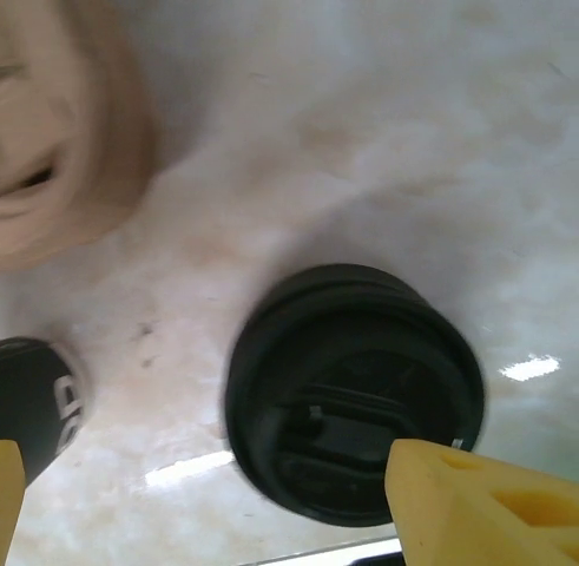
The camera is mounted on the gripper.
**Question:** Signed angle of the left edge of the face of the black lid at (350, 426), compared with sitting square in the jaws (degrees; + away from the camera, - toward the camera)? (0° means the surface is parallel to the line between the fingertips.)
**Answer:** 4

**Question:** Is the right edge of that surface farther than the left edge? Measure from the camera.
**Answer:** Yes.

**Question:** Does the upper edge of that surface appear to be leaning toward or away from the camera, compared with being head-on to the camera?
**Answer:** Toward.

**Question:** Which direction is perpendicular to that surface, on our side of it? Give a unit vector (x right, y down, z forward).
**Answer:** (0.11, 0.21, -0.97)

